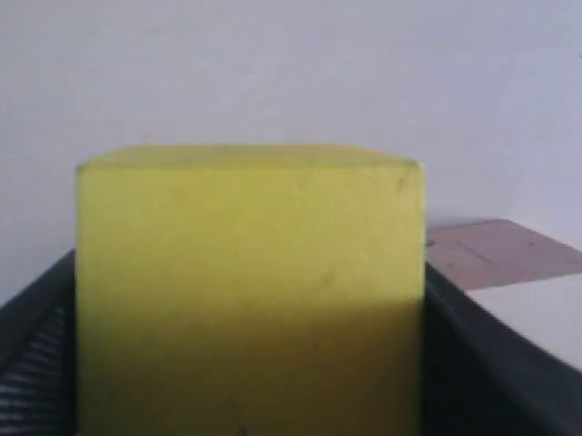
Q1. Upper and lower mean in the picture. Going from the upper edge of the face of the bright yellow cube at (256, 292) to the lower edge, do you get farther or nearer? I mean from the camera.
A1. Farther

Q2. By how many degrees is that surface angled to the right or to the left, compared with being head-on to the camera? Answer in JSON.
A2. {"direction": "right", "degrees": 4}

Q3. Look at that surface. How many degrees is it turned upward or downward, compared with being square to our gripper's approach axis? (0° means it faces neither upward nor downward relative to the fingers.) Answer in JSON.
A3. {"direction": "up", "degrees": 19}

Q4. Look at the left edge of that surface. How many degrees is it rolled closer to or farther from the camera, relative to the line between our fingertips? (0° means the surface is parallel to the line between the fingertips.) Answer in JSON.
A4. {"direction": "closer", "degrees": 3}

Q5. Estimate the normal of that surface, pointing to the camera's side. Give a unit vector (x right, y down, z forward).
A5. (0.13, 0.17, -0.98)

